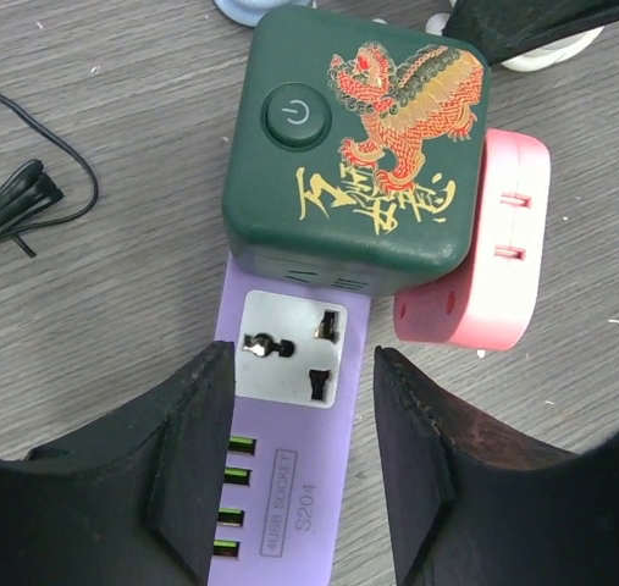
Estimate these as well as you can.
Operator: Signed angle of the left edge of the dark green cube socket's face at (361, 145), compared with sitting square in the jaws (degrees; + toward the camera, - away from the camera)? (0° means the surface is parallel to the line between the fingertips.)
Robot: 6
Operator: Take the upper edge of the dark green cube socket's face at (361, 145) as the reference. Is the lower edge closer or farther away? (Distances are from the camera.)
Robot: closer
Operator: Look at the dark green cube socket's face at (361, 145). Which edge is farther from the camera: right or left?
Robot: right
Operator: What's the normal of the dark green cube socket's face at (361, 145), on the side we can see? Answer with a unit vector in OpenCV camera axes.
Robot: [0.10, -0.12, -0.99]
